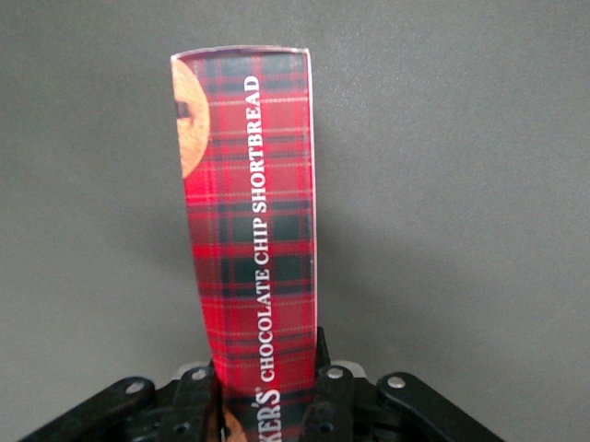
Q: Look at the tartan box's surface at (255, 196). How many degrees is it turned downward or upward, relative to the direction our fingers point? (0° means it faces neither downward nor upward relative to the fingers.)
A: 4 degrees down.
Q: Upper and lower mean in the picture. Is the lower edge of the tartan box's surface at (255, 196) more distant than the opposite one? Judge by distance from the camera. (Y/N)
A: Y
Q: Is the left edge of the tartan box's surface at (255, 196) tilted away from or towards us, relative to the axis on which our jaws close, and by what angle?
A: 3 degrees towards.
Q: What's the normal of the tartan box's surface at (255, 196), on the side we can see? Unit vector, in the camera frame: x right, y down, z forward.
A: (0.05, 0.22, -0.97)
